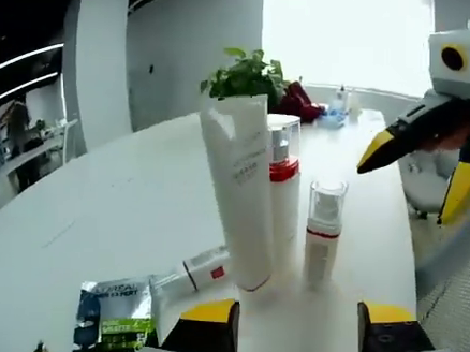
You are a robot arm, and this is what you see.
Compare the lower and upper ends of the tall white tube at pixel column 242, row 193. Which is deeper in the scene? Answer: Lower.
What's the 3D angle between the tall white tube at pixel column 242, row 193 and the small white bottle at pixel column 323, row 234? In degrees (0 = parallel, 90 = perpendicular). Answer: 5°.
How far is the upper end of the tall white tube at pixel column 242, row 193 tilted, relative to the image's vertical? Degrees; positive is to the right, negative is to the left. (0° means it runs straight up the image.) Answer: -8
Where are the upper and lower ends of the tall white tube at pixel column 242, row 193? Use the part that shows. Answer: column 232, row 96 and column 258, row 288
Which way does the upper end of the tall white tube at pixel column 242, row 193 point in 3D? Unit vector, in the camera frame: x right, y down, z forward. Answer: [-0.13, -0.91, -0.39]
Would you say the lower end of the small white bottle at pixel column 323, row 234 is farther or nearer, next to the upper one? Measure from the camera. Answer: Farther.
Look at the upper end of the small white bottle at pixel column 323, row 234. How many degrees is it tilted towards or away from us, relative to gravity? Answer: Away by 4°.
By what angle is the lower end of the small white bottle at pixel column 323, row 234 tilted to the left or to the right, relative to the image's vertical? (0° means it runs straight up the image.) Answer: Left by 8°.
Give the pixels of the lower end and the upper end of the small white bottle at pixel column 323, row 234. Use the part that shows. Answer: column 314, row 288 and column 330, row 179
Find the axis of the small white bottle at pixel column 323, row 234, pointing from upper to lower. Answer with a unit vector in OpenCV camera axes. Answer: [0.06, 0.94, 0.35]
